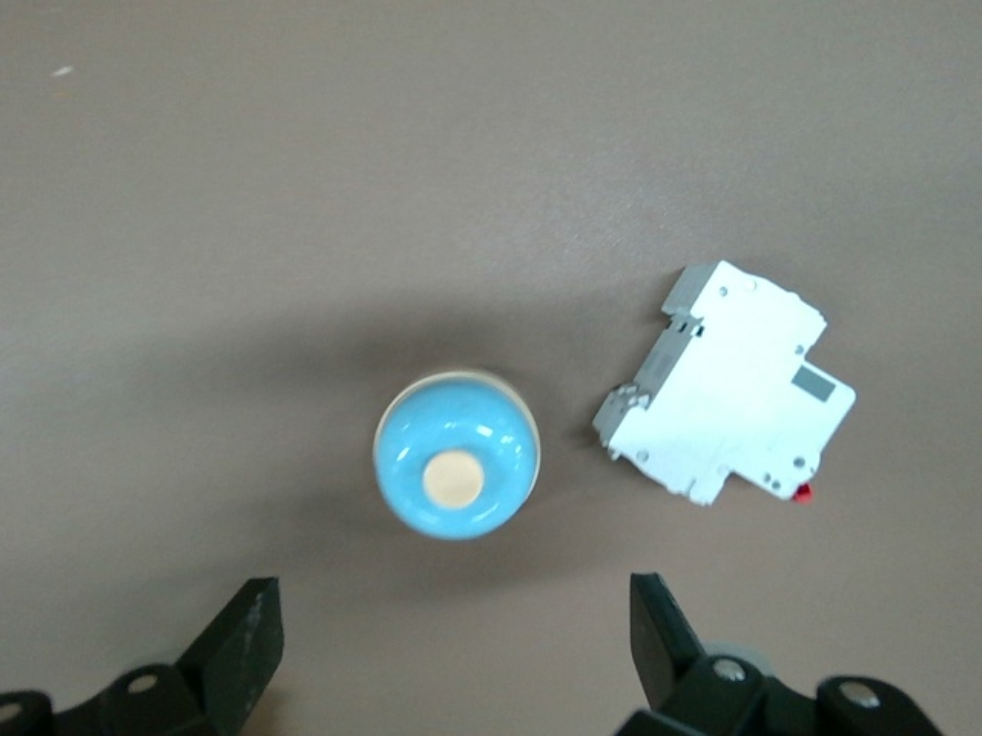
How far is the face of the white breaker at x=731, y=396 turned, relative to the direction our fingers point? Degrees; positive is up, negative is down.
-1
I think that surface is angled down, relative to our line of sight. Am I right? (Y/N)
Y
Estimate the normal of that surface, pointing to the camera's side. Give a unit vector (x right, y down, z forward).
(0.00, 0.13, -0.99)
